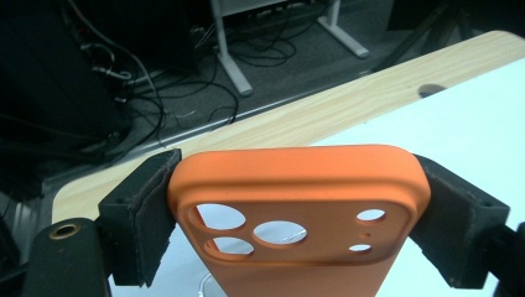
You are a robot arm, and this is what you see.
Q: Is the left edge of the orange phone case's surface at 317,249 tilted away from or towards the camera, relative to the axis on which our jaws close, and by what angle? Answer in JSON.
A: {"direction": "away", "degrees": 3}
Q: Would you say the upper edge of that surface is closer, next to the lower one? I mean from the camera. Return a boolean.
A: True
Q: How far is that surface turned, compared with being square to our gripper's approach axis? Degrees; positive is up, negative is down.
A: -25
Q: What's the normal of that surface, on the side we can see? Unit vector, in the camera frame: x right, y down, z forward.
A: [-0.06, 0.68, -0.73]
